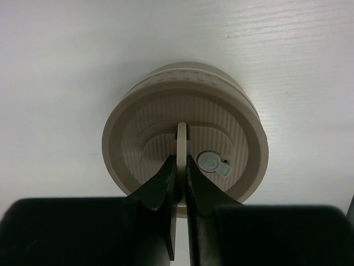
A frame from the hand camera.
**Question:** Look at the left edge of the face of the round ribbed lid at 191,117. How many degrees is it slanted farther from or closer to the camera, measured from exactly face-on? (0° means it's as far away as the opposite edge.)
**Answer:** 1 degree farther

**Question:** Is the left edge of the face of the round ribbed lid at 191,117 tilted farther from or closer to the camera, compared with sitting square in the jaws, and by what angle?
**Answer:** 3 degrees farther

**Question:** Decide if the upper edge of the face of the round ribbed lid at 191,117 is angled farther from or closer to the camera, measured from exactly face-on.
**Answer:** Closer

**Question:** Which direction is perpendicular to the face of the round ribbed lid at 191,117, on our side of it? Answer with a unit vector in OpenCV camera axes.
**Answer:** (-0.07, 0.49, -0.87)

